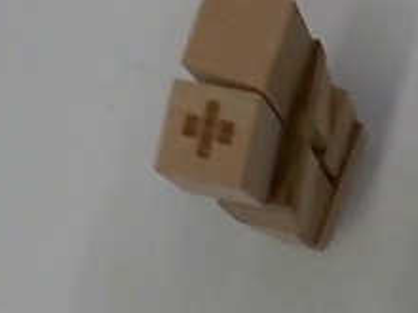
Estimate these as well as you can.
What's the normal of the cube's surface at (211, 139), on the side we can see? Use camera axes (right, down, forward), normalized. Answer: [-0.32, -0.25, -0.91]
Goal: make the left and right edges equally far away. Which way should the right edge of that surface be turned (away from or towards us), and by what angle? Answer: Turn it 19 degrees away from us.
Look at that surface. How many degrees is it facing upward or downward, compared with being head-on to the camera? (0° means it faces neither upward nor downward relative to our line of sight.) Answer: 16 degrees up.
